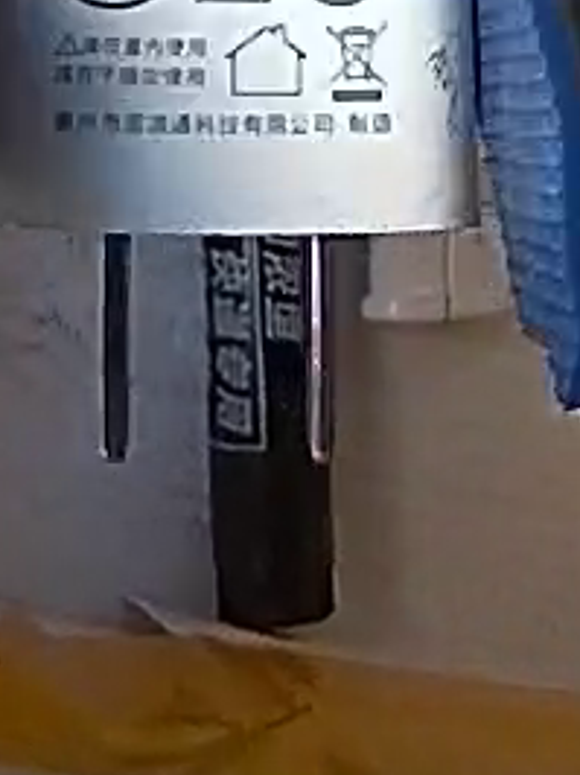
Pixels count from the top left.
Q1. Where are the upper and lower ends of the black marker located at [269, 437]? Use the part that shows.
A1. [264, 239] and [274, 633]

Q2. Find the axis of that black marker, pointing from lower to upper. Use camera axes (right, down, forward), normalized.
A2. x=-0.03, y=-0.98, z=-0.21

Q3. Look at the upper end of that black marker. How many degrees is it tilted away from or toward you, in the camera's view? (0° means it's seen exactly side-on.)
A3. 14° toward

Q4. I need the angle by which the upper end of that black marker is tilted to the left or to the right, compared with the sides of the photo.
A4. 2° left

